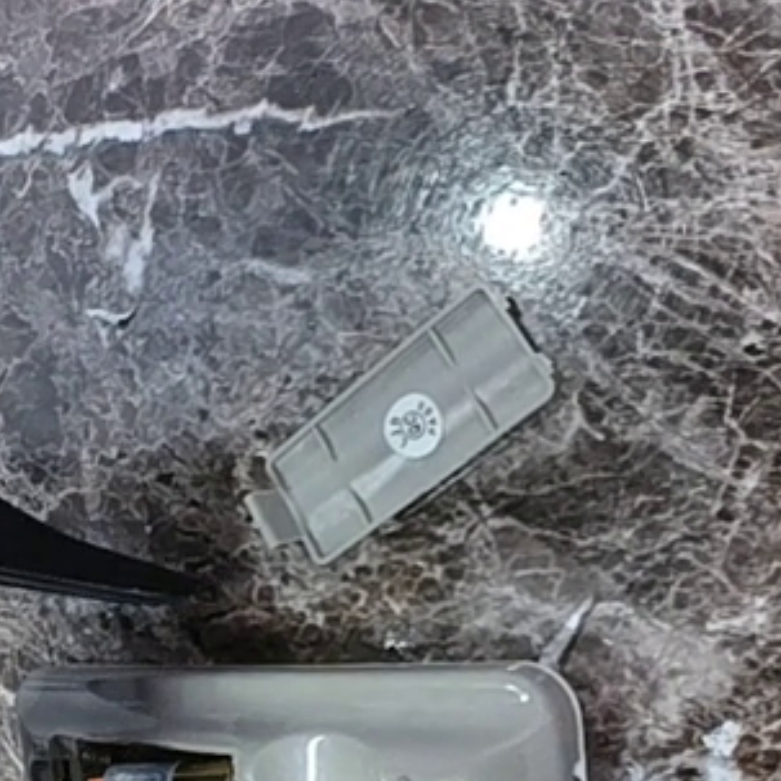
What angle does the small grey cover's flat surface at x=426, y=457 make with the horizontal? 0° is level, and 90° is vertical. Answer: 1°
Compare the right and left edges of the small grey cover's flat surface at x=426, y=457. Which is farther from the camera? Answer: Left
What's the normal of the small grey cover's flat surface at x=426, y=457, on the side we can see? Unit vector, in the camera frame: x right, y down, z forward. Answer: [-0.50, -0.09, -0.86]
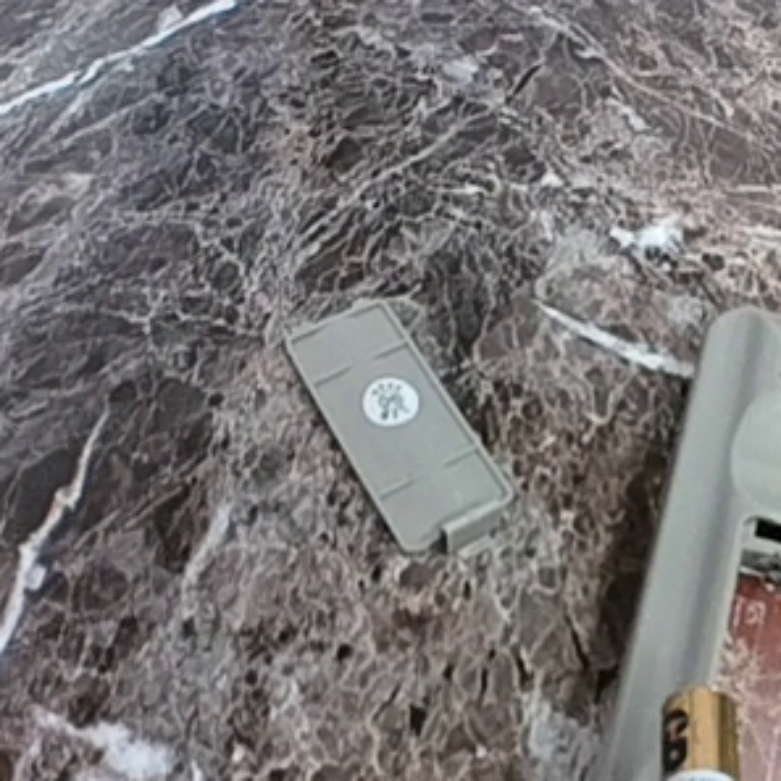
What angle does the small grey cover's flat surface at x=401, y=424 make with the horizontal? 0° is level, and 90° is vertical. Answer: 2°
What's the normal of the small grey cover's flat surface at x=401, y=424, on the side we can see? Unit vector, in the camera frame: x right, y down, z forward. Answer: [0.01, -0.58, -0.82]
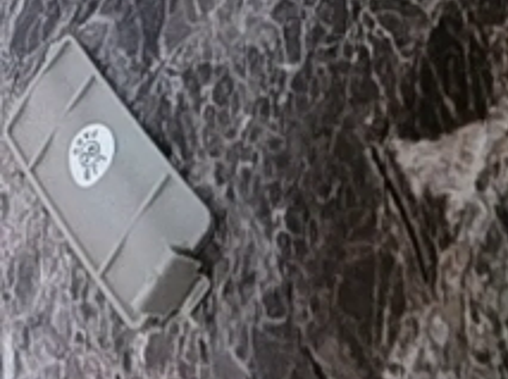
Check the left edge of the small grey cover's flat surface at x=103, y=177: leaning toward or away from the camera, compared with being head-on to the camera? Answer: Away
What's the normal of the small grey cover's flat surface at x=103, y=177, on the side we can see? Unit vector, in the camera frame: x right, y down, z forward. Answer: [-0.55, -0.24, -0.80]
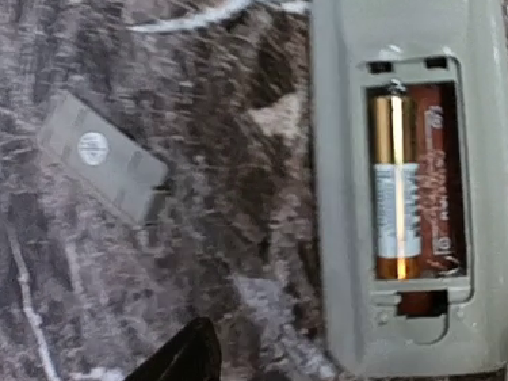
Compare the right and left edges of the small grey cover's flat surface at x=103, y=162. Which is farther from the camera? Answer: Left
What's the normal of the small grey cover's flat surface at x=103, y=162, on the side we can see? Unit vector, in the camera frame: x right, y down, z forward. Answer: [-0.39, 0.10, -0.92]
